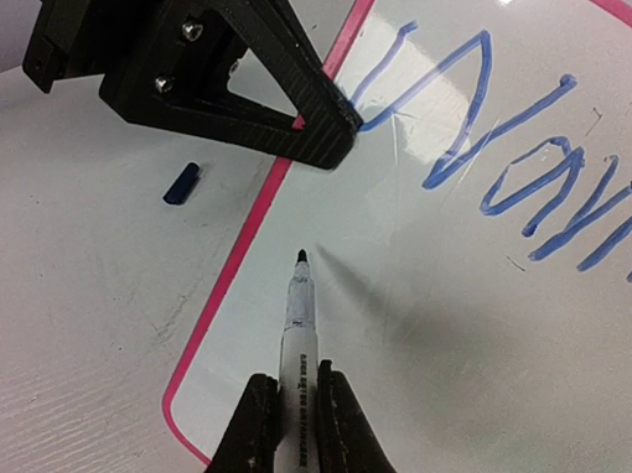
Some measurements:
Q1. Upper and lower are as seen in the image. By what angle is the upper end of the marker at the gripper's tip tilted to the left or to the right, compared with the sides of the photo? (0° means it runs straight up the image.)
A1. 1° right

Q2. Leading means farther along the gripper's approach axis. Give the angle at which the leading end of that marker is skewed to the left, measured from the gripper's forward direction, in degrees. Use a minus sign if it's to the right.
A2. -2

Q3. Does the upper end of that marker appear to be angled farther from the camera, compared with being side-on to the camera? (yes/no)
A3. Yes

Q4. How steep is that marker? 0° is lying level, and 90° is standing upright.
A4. 28°

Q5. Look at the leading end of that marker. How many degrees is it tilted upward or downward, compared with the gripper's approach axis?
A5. 4° down

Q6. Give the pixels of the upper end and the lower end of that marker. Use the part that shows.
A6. (301, 250) and (296, 472)

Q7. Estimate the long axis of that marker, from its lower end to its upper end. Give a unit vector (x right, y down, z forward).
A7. x=-0.02, y=-0.50, z=0.87

